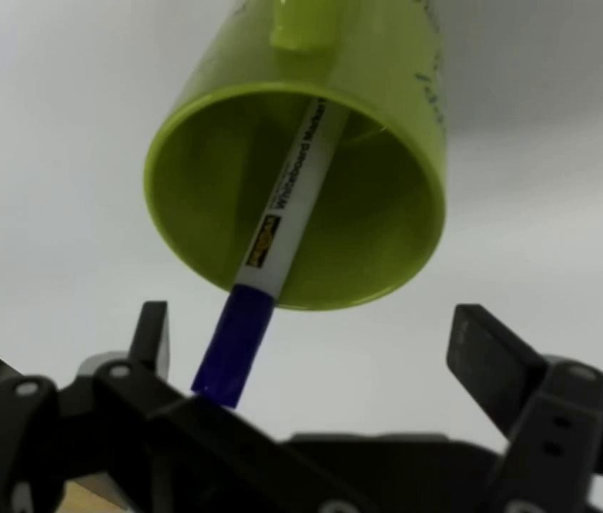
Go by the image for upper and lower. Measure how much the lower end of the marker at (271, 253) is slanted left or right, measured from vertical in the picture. Left by 22°
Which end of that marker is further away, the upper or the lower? Upper
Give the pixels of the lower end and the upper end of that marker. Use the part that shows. (211, 400) and (333, 102)
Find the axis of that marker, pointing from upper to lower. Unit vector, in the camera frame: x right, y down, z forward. (-0.34, 0.88, -0.34)
